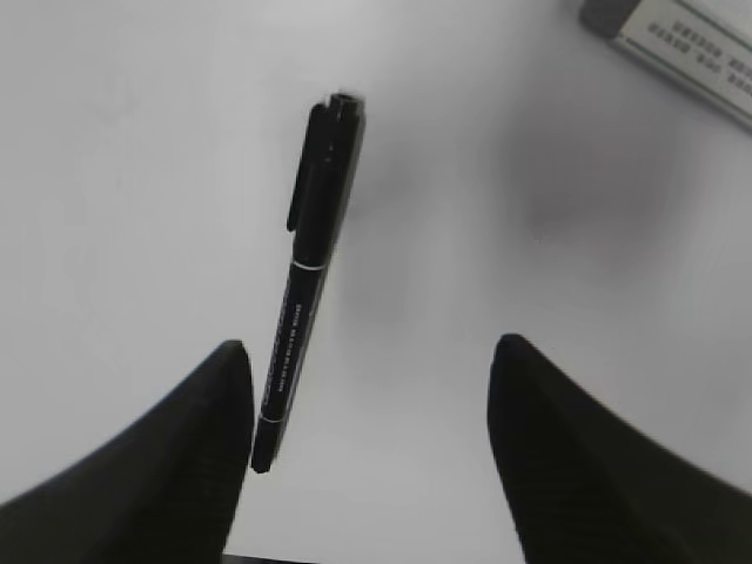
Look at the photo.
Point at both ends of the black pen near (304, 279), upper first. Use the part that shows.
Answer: (343, 93) and (262, 472)
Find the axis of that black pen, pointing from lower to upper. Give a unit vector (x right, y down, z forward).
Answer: [0.24, -0.85, -0.48]
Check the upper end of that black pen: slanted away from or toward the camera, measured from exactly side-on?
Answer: Toward
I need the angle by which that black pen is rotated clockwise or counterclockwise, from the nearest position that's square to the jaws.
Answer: 13 degrees clockwise
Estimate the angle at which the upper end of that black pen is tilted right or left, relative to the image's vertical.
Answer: 12 degrees right
